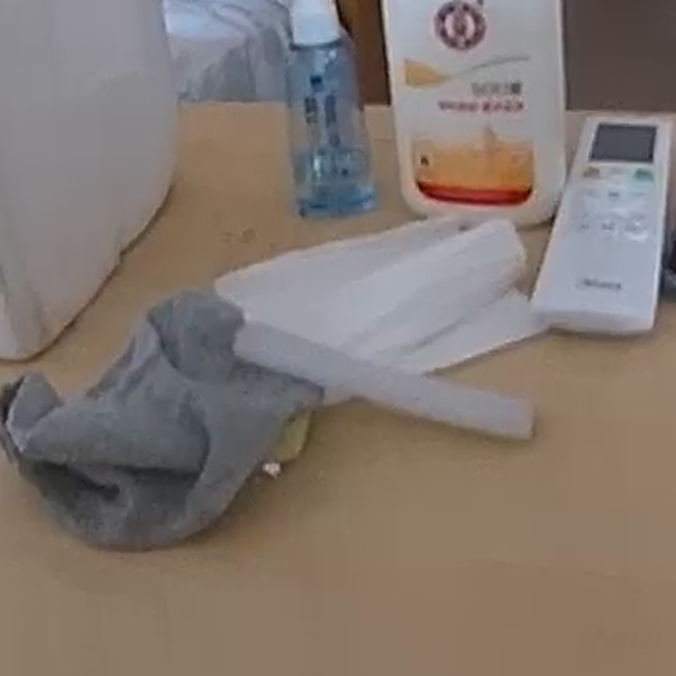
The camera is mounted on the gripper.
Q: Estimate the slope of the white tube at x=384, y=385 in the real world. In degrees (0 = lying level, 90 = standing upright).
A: 14 degrees.
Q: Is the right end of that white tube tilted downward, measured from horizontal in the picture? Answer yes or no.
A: Yes.
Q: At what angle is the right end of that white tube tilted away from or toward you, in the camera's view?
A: Toward me by 6 degrees.
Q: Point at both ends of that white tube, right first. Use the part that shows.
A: x=533, y=427 and x=235, y=339
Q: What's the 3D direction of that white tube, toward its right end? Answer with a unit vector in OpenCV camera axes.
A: x=0.94, y=0.28, z=-0.17
